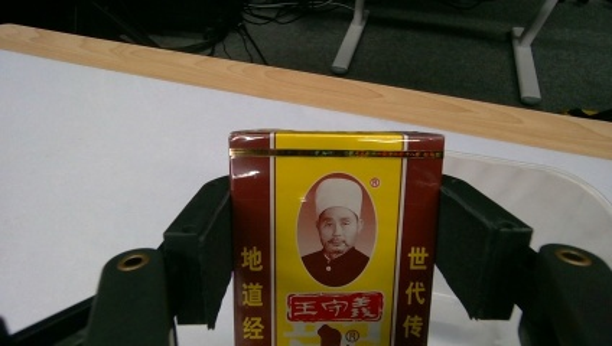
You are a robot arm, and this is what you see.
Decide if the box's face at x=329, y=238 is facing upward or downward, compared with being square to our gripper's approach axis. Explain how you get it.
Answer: Normal (right, down, forward): (0.01, 0.13, -0.99)
Fingers: (-0.01, -0.31, 0.95)
Result: up
